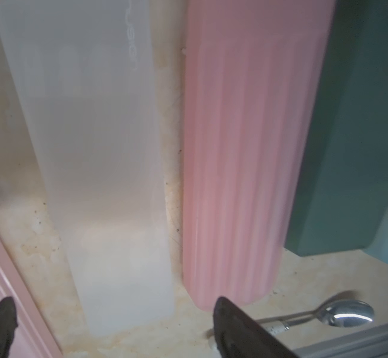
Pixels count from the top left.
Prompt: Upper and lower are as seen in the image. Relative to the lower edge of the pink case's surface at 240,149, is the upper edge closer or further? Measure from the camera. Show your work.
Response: Normal (right, down, forward): x=0.46, y=0.30, z=-0.84
Result: Closer

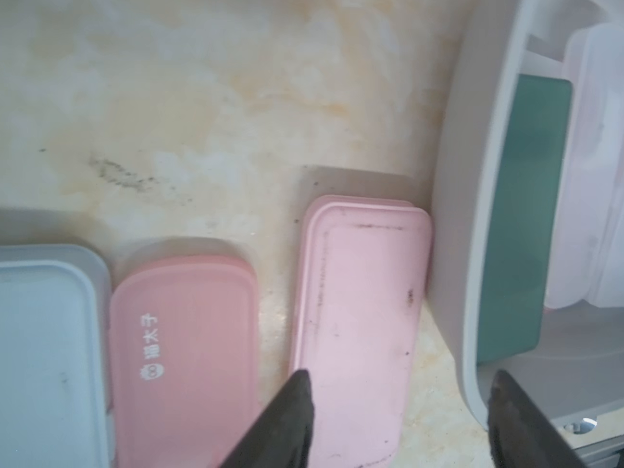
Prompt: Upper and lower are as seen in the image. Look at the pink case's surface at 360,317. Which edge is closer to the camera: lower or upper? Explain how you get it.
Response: Normal (right, down, forward): x=0.20, y=0.31, z=-0.93
Result: The upper edge

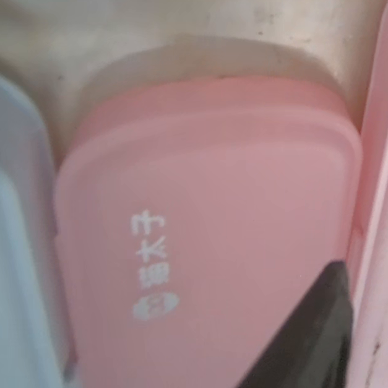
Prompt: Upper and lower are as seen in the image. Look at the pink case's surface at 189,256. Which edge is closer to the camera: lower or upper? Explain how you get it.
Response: Normal (right, down, forward): x=0.01, y=0.67, z=-0.74
Result: The upper edge

